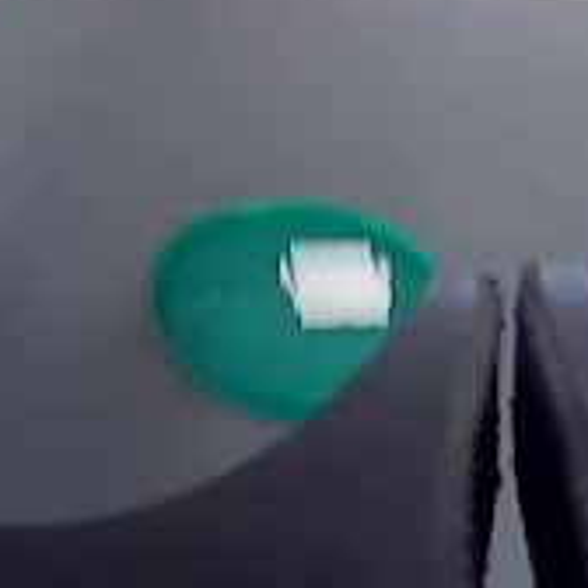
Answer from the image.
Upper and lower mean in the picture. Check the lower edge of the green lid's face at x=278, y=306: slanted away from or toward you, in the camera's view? Toward
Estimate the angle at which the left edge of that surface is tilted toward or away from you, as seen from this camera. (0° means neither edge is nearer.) 5° away
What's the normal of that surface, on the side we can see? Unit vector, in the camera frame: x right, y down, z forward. (-0.06, -0.56, -0.83)
